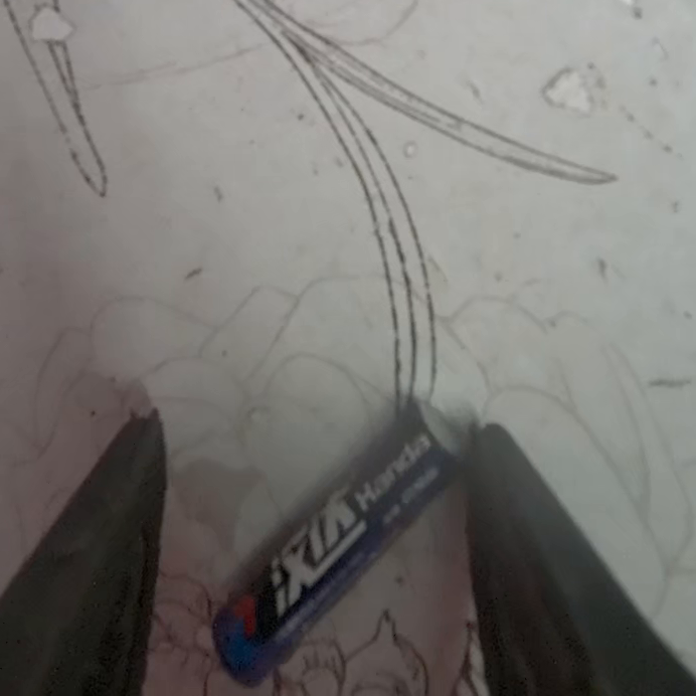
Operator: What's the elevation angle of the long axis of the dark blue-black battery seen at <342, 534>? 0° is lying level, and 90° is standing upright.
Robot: 6°
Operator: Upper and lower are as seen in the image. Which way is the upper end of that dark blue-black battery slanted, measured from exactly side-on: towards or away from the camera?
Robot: towards
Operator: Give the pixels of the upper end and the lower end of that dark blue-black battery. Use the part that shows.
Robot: <447, 422> and <221, 662>
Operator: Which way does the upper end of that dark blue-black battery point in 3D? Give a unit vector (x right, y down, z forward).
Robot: (0.72, -0.67, -0.20)
